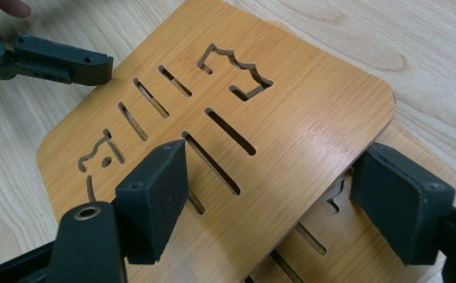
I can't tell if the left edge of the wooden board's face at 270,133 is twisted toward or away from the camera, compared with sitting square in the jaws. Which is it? Away from the camera
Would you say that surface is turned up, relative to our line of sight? Yes
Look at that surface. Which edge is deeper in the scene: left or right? The left edge
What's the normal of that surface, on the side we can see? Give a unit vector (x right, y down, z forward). [-0.36, -0.32, -0.87]
